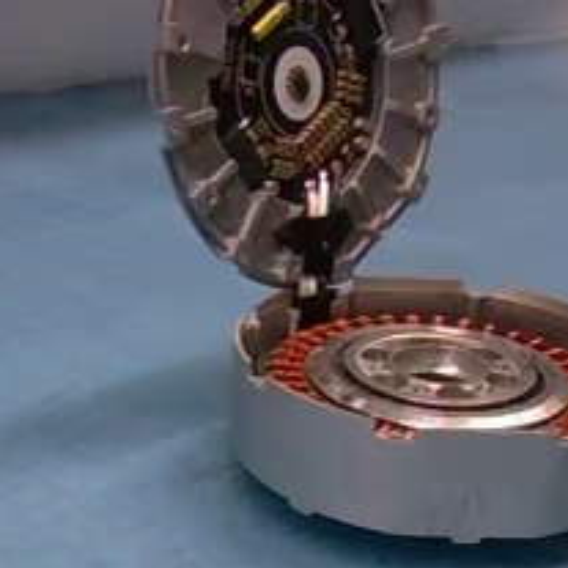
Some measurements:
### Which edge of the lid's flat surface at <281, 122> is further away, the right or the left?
Right

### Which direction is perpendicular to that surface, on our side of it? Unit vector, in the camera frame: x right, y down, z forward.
x=0.48, y=0.03, z=-0.88

